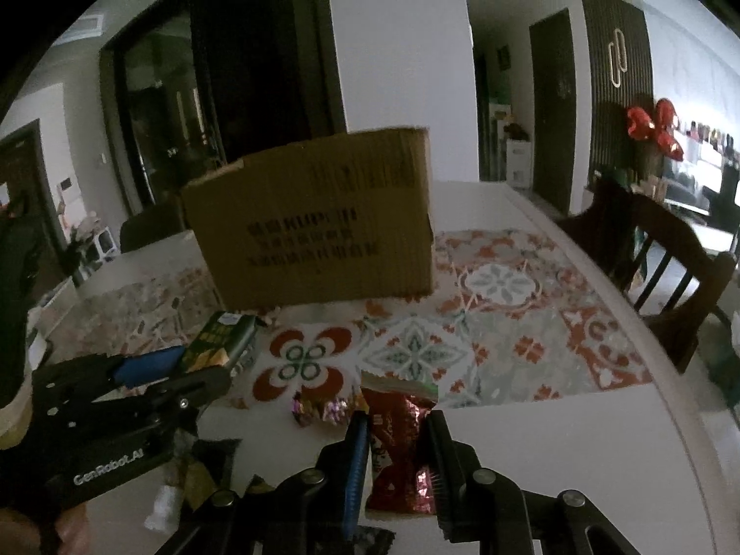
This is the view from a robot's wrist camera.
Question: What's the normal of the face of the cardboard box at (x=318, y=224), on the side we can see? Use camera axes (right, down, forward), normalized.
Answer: (-0.10, 0.54, -0.84)

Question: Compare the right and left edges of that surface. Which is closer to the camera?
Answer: the right edge

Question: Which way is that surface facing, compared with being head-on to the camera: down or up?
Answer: down

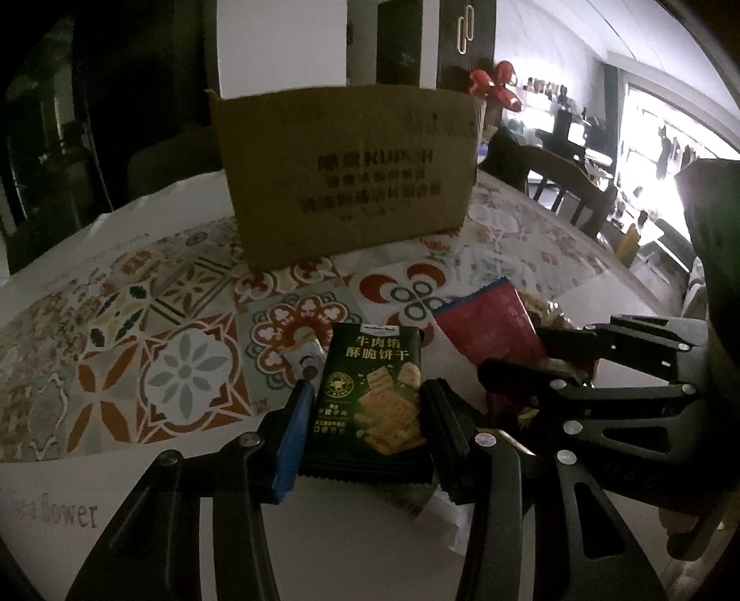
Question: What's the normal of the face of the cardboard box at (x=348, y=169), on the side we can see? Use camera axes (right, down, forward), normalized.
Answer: (0.41, 0.65, -0.64)

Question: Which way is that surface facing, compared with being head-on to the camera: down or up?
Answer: down

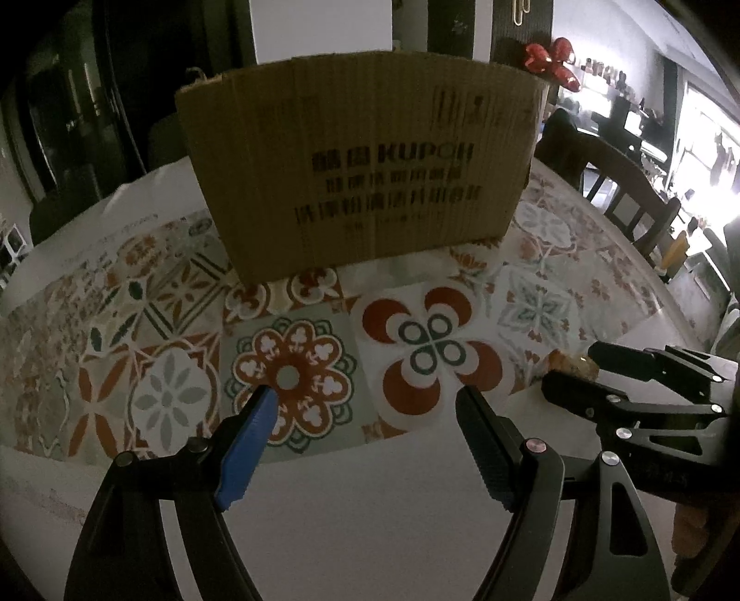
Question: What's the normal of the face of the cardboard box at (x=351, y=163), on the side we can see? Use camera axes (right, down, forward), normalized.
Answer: (0.26, 0.76, -0.59)

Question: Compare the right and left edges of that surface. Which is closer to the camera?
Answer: the left edge

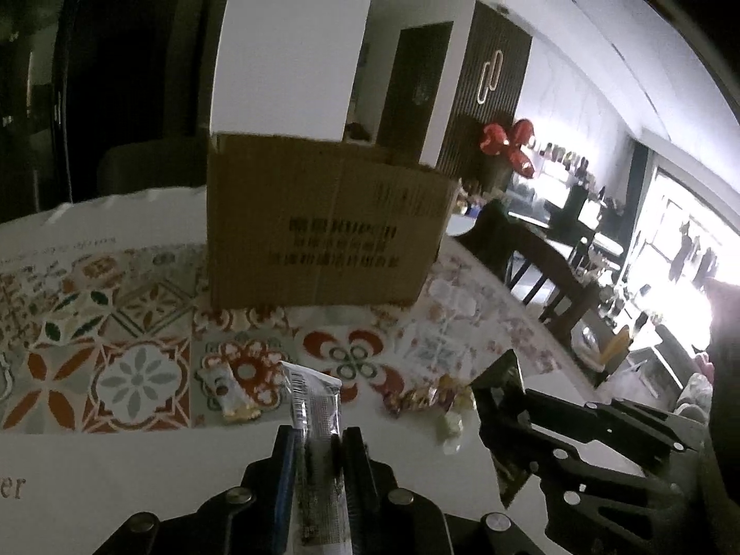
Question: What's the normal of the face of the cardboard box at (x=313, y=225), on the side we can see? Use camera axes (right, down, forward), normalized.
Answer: (0.36, 0.55, -0.75)

